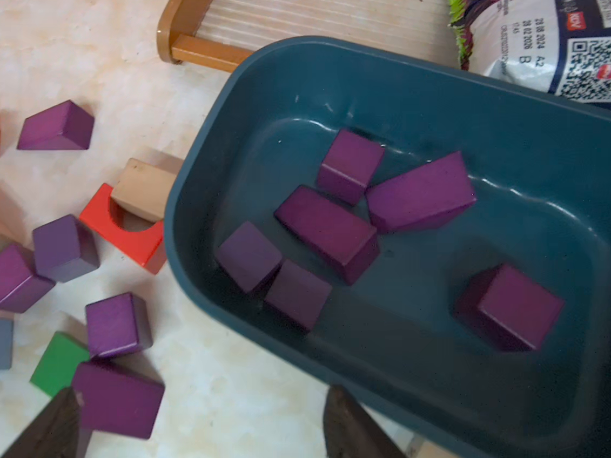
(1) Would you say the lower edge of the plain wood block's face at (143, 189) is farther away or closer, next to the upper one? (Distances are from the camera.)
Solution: closer
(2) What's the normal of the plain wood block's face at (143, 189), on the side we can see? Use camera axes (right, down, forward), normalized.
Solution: [0.13, -0.30, -0.95]
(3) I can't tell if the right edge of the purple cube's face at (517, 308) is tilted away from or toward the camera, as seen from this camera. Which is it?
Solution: away
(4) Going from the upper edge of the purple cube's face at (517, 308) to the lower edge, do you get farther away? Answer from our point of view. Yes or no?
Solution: no
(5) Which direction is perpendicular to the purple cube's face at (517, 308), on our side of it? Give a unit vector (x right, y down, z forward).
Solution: [0.12, -0.30, -0.95]
